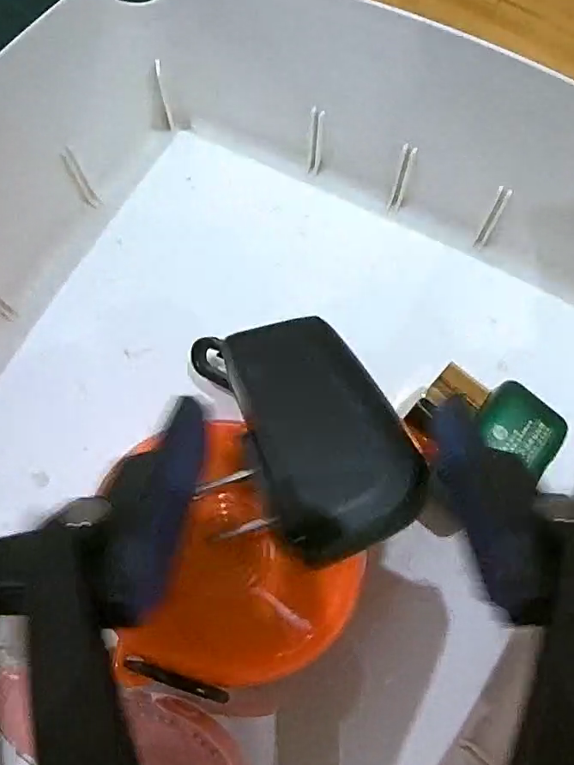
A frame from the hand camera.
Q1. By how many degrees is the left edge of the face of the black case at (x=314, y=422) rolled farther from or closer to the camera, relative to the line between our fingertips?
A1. Farther by 1°

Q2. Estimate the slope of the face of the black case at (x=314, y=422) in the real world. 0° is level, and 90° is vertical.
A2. 17°

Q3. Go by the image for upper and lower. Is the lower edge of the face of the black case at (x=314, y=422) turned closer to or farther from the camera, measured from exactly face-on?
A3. Closer

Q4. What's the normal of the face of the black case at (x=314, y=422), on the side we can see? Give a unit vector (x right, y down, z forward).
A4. [-0.06, -0.54, -0.84]

